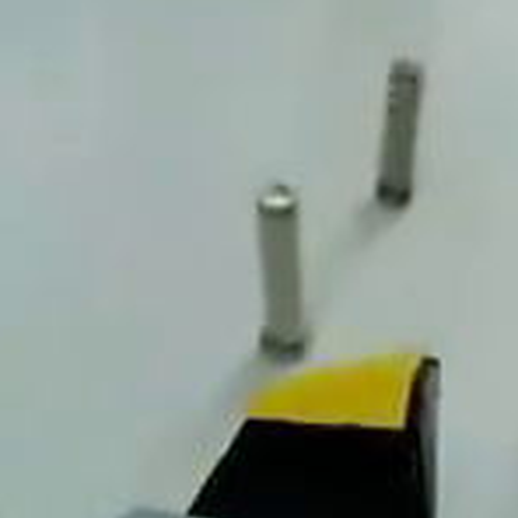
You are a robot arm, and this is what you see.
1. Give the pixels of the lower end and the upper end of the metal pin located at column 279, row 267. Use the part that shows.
column 286, row 351 and column 276, row 183
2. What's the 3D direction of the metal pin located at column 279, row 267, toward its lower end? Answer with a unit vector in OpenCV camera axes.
x=0.03, y=0.74, z=0.67
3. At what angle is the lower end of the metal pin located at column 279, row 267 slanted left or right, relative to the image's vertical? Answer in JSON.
{"direction": "right", "degrees": 3}
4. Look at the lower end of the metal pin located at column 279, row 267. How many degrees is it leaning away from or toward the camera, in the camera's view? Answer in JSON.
{"direction": "away", "degrees": 43}
